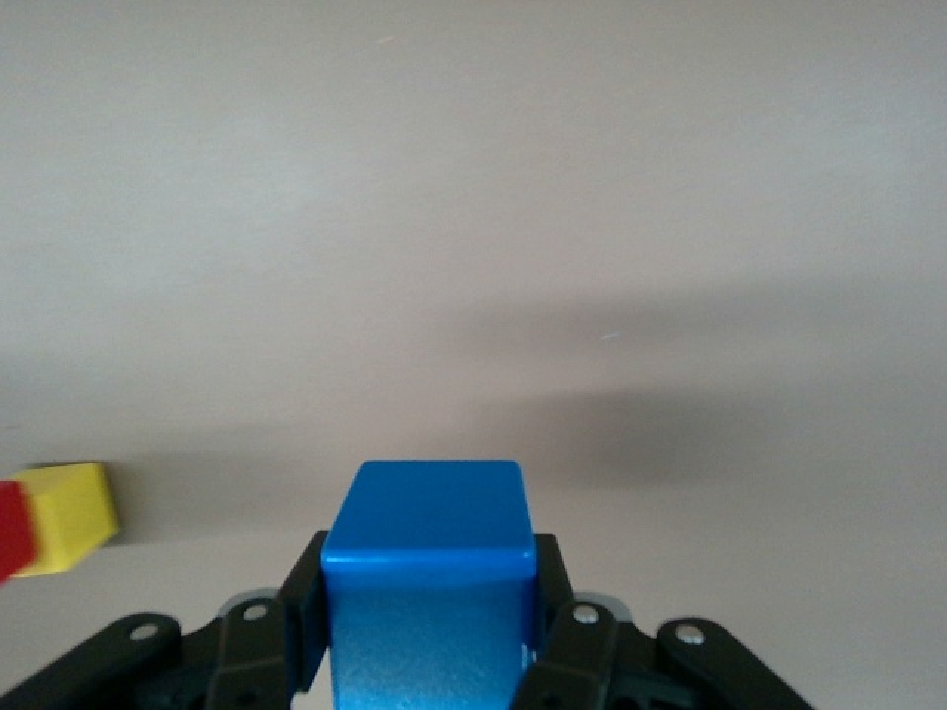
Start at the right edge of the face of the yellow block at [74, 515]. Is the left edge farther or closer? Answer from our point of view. closer
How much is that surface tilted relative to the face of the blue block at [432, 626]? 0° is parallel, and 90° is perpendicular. 79 degrees
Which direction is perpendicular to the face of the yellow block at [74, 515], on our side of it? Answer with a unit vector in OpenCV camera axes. x=0.98, y=-0.11, z=-0.14
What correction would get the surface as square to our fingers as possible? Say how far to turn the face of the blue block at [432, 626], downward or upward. turn it upward by 5 degrees
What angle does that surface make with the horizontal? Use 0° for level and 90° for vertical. 4 degrees
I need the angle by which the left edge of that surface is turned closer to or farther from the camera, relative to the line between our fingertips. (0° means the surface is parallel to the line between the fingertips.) closer to the camera by 4 degrees
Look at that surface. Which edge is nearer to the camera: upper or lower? the upper edge
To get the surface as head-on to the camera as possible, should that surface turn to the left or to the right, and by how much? turn it to the left by 2 degrees
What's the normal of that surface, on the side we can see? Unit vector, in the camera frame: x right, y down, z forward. x=0.08, y=0.20, z=-0.98
